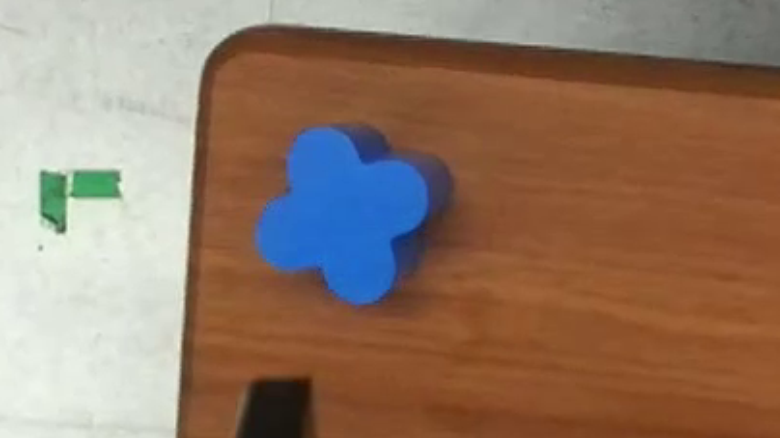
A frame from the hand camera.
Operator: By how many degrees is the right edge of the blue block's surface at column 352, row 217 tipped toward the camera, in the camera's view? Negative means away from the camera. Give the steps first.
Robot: Normal (right, down, forward): x=-0.27, y=0.18, z=-0.94
Result: 18
